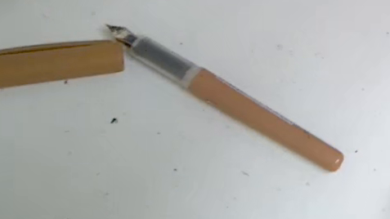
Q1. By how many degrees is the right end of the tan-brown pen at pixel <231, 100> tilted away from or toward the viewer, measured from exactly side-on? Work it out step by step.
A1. Ends: right <340, 165>; left <106, 26>
Axis, left to right (right, down, forward): x=0.81, y=0.53, z=-0.24
Result: Toward by 12°.

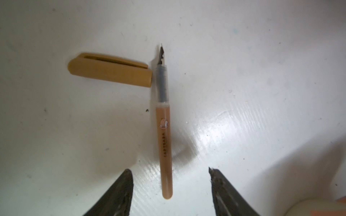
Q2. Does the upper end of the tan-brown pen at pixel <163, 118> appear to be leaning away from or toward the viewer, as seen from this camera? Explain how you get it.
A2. Ends: upper <159, 45>; lower <167, 199>
Axis, lower to upper (right, down, forward): x=-0.04, y=-0.99, z=-0.14
Result: Toward.

